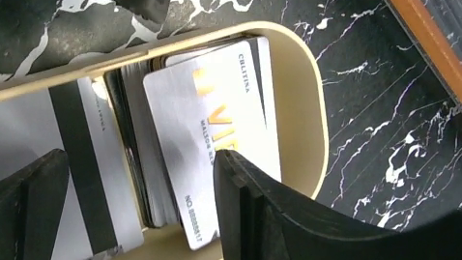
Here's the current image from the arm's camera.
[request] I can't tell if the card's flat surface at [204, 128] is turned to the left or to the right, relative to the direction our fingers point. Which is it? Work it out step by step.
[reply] Normal (right, down, forward): [0.54, 0.21, -0.81]
Fingers: [-0.13, -0.80, 0.59]
Result: To the right.
